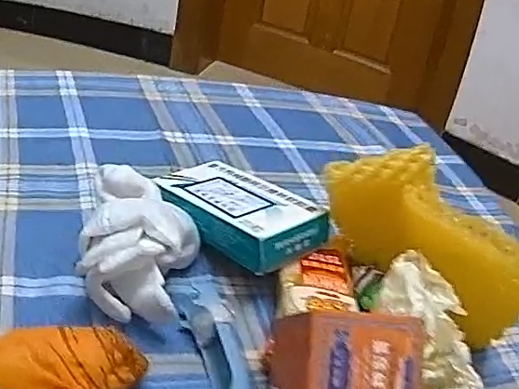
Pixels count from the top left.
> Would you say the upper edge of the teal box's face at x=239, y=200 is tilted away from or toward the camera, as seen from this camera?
away from the camera
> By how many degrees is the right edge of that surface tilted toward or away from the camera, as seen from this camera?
2 deg away from the camera
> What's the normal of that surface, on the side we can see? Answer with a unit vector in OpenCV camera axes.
[0.03, -0.91, -0.40]
